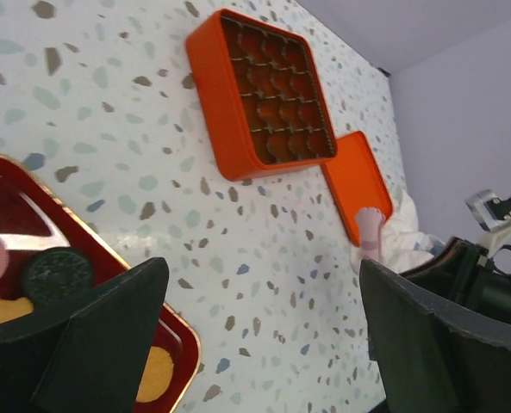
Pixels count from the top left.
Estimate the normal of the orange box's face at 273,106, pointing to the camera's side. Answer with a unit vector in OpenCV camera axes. (0.68, -0.19, -0.71)
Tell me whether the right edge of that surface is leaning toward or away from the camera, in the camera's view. away
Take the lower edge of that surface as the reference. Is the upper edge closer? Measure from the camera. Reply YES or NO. NO
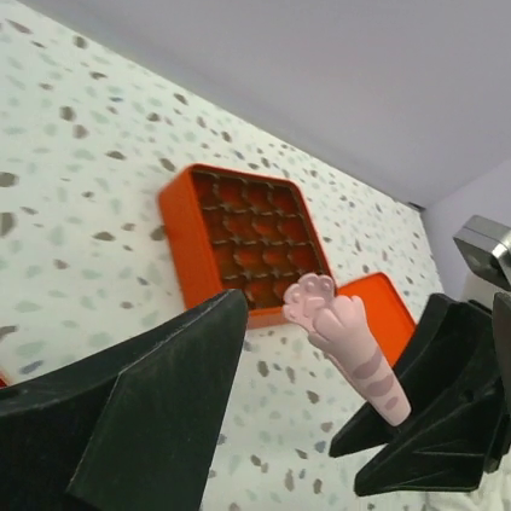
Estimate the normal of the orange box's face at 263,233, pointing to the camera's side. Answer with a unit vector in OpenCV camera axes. (0.61, -0.42, -0.67)
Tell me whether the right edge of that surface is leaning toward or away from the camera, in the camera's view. away
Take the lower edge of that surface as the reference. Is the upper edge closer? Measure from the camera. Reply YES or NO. NO
